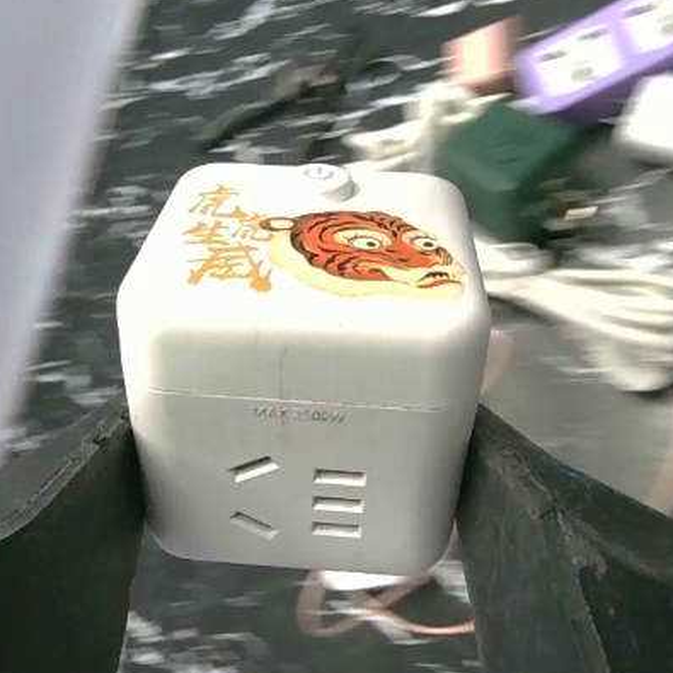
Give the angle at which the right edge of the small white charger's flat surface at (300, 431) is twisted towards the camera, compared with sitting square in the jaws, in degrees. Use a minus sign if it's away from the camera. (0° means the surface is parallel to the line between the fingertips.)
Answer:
6
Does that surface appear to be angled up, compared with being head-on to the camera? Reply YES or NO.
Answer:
NO
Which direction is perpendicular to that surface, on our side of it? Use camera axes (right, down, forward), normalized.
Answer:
(-0.07, 0.52, -0.85)
